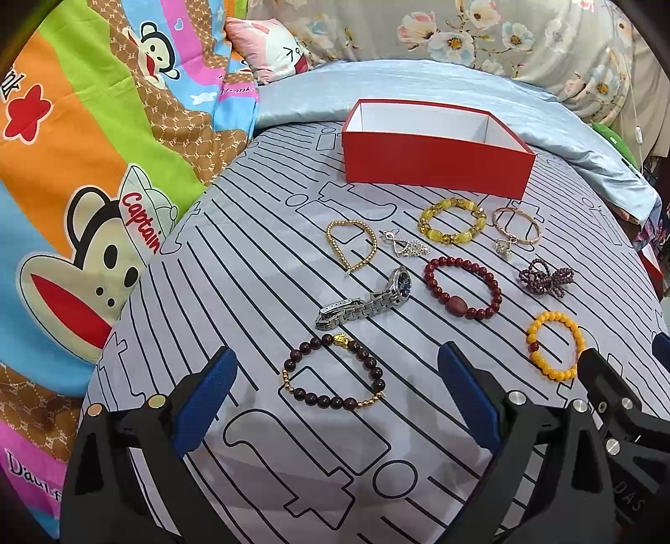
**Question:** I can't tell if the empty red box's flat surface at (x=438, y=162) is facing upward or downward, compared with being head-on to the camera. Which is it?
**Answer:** Down.

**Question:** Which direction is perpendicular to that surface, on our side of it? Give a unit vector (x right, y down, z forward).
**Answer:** [-0.18, 0.78, -0.60]

